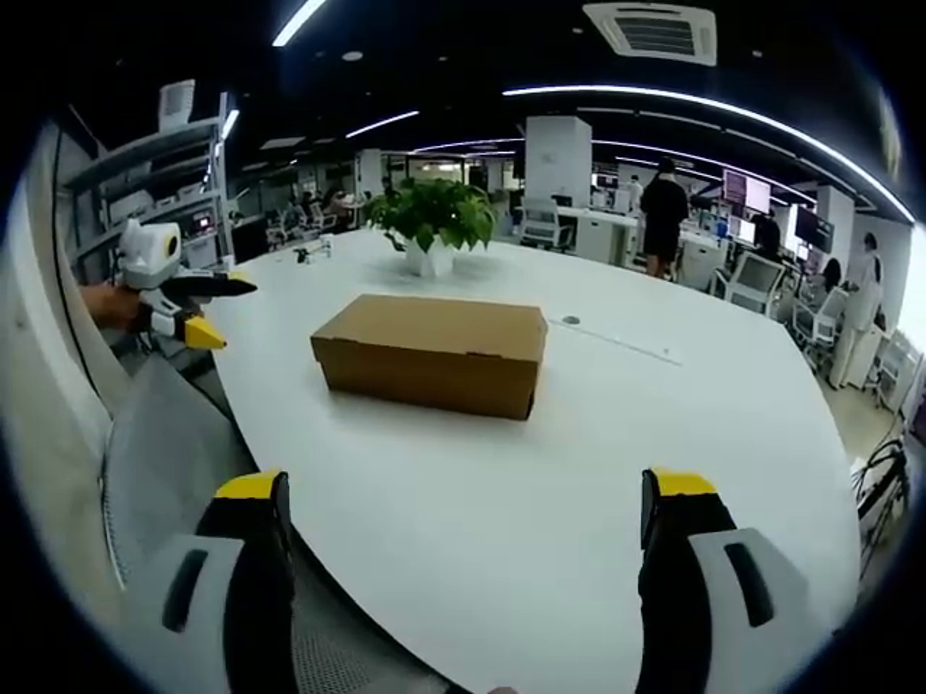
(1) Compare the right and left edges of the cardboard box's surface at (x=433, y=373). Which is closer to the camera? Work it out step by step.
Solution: Normal (right, down, forward): x=-0.22, y=0.52, z=-0.82
Result: Right.
